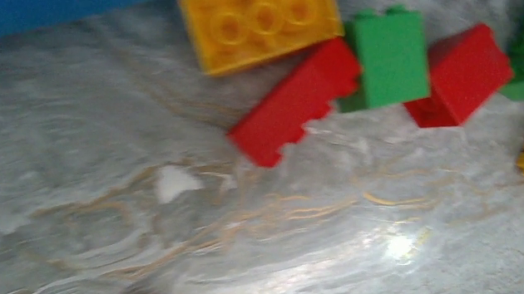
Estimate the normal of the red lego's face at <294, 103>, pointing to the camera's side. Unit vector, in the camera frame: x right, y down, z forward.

[0.20, 0.03, -0.98]

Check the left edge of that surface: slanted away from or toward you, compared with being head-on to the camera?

Toward me.

